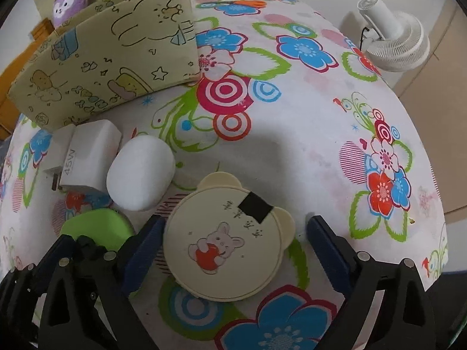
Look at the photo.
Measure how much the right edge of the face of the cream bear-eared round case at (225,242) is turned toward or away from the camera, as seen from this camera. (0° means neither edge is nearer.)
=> 3° toward.
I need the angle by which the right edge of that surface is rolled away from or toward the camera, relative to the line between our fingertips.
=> 0°.
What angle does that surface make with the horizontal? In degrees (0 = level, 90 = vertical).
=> 1°.
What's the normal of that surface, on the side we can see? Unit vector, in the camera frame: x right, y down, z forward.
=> (-0.01, -0.31, -0.95)
